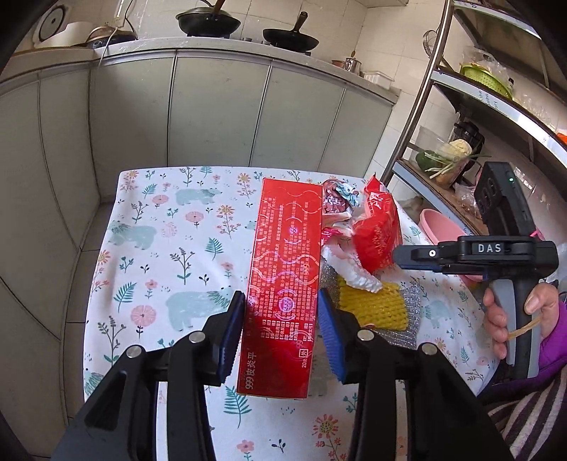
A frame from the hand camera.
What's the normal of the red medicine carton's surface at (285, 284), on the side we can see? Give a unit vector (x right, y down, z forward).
x=0.05, y=-0.36, z=-0.93
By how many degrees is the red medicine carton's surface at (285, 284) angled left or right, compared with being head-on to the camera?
Right by 3°.
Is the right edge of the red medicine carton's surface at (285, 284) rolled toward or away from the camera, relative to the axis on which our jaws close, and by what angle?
Away by 2°.
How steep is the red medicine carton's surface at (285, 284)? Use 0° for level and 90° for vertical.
31°.
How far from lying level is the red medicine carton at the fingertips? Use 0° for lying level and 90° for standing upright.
30°.
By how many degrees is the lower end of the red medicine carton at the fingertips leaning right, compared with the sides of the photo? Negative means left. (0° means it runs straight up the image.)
-5
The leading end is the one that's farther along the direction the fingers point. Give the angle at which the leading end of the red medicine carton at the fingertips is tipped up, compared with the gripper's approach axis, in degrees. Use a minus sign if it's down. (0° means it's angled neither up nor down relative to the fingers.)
57
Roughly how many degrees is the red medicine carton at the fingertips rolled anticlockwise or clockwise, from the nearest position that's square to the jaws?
Clockwise by 6°.
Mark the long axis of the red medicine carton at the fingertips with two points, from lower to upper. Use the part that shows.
(273, 397) and (292, 180)
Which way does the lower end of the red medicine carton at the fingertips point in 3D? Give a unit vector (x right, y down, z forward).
x=-0.09, y=0.93, z=-0.35
